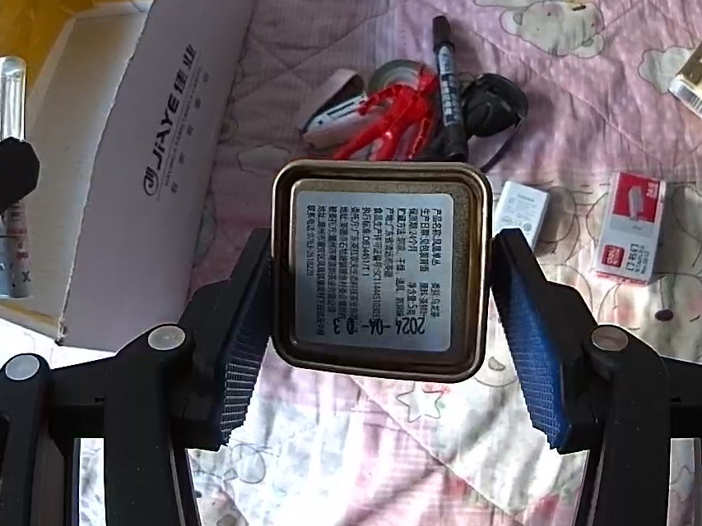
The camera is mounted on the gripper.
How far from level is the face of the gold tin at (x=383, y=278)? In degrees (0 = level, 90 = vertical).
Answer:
18°
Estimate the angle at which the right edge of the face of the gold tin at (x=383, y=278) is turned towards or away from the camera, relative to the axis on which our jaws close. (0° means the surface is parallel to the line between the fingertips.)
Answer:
7° towards
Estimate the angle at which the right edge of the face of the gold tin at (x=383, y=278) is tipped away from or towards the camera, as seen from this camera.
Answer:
7° towards
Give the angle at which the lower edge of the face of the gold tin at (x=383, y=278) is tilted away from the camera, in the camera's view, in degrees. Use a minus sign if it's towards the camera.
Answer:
9
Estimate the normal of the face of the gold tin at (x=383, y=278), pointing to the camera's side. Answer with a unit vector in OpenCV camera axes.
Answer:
(-0.18, 0.12, -0.98)
